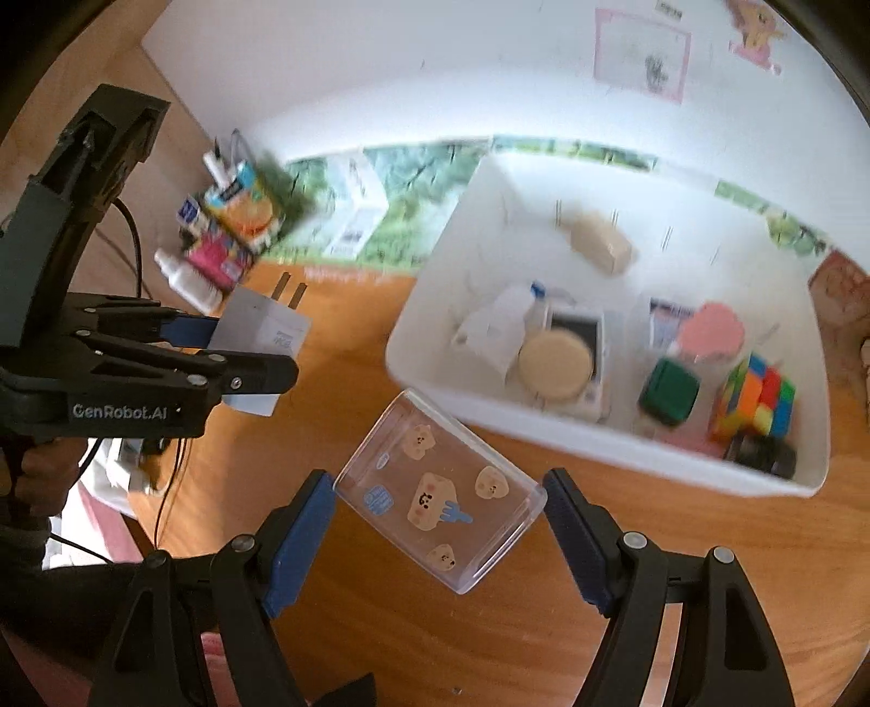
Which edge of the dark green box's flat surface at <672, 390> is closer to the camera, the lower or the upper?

lower

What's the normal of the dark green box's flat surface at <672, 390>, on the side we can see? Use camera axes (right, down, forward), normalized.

[-0.29, -0.37, -0.88]

